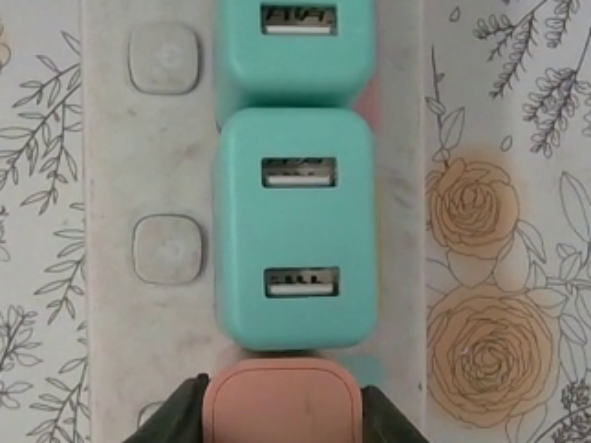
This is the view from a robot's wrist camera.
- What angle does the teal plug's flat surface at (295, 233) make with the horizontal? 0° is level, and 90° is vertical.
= 1°
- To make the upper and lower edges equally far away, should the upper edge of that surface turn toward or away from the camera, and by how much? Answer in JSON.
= {"turn": "toward", "degrees": 4}
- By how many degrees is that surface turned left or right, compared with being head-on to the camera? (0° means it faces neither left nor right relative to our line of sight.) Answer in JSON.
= {"direction": "right", "degrees": 7}
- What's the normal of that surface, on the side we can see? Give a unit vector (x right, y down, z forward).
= x=0.12, y=-0.09, z=-0.99
